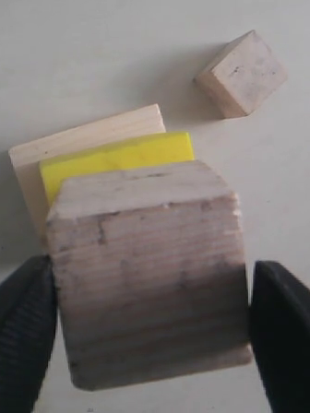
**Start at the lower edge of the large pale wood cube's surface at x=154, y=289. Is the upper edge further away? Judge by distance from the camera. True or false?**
False.

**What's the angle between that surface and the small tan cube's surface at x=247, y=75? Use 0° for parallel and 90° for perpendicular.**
12 deg.

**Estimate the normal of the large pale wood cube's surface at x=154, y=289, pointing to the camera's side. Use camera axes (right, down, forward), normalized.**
(0.03, 0.21, -0.98)

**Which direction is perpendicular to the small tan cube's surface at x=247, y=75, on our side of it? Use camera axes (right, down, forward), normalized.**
(0.22, 0.11, -0.97)

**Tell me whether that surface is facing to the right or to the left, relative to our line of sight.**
To the right.

